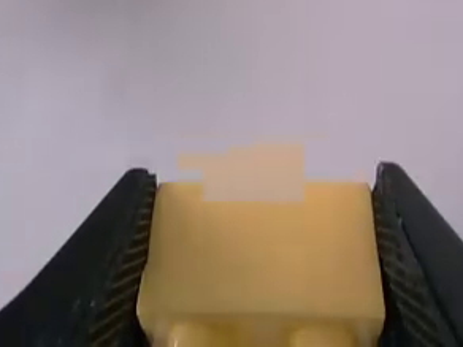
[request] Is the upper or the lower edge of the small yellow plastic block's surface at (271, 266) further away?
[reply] upper
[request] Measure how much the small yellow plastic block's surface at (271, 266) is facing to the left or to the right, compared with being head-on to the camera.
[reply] left by 5°
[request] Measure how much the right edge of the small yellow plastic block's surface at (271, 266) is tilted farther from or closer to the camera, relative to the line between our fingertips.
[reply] closer by 5°
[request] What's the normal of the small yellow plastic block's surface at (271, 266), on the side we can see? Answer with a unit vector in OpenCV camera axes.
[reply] (-0.13, -0.45, -0.89)
